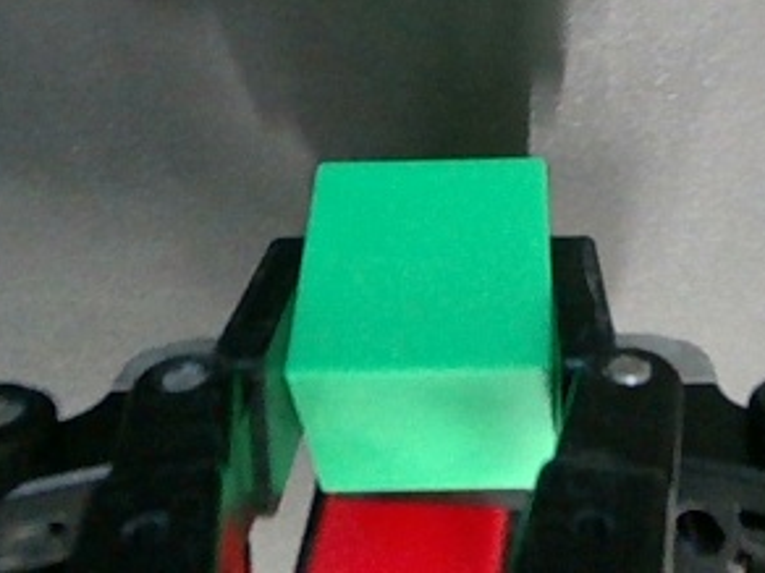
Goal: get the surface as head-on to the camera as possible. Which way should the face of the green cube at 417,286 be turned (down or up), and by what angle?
turn it down by 33 deg
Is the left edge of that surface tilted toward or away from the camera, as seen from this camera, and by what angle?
away by 7 deg
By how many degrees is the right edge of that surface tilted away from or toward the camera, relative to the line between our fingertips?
toward by 2 deg
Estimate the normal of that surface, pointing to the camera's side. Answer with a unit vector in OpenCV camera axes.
x=-0.13, y=-0.55, z=-0.83
